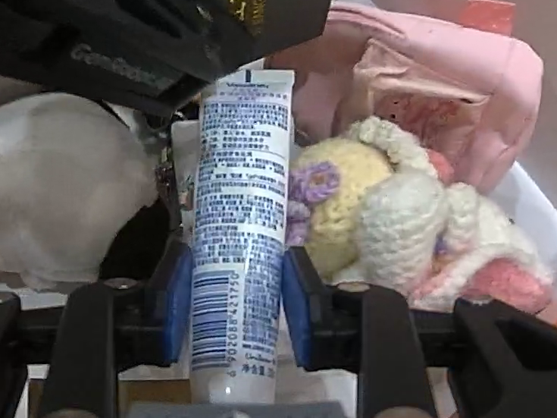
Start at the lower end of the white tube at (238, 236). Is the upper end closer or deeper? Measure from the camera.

deeper

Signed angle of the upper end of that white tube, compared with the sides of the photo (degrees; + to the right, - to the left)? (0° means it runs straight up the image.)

4

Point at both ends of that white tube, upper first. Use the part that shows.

(251, 68) and (225, 404)

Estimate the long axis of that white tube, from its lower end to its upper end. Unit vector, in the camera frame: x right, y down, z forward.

x=0.05, y=-0.95, z=0.32

